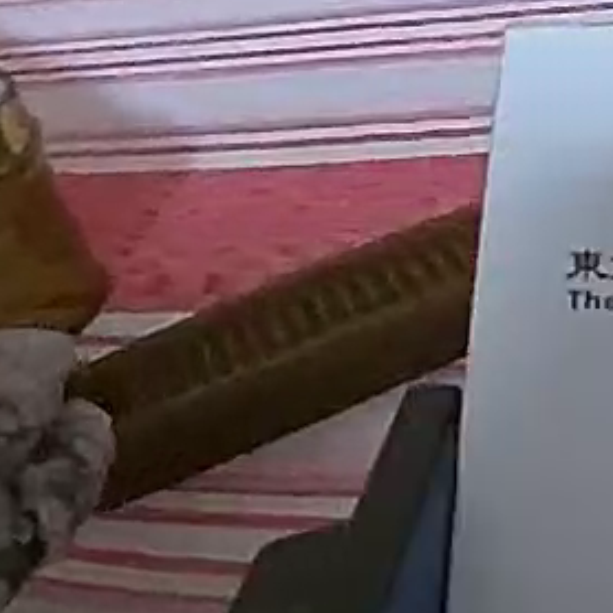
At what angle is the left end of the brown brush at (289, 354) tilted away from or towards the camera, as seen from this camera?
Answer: 3° towards
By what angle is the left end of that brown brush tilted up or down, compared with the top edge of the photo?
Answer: 25° down
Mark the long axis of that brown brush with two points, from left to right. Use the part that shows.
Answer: (78, 452) and (501, 254)
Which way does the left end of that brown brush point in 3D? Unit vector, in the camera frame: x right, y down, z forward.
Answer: (-0.90, 0.42, -0.07)
